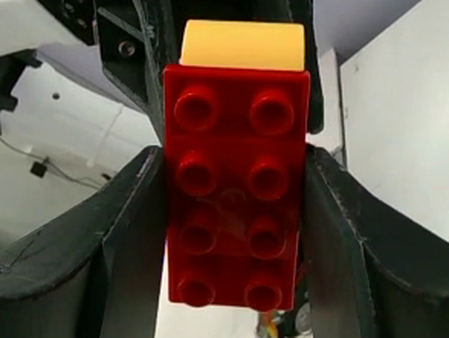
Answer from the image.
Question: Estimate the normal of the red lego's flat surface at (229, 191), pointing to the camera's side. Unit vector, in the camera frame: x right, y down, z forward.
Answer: [-0.05, 0.46, -0.88]

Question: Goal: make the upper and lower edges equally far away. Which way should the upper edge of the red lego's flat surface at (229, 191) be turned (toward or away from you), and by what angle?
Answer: Turn it 30° away from me

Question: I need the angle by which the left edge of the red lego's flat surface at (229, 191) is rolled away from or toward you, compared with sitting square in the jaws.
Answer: 1° away from me

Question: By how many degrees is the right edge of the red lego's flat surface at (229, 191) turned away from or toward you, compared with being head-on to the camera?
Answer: 3° toward me

